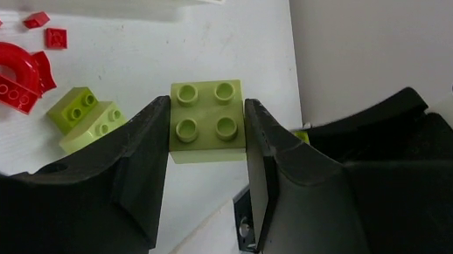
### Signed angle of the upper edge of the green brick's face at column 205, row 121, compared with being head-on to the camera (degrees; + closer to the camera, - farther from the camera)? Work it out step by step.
Normal (right, down, forward): [0.04, -0.37, -0.93]
Result: -23

